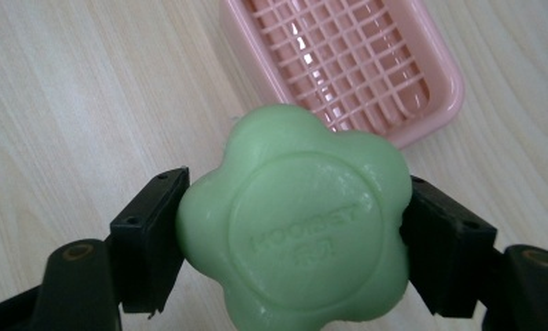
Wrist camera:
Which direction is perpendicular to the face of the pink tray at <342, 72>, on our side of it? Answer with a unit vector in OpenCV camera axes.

x=0.03, y=0.00, z=-1.00

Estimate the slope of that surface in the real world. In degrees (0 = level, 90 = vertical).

4°.

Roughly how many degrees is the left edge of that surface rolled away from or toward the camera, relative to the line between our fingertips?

2° away from the camera.

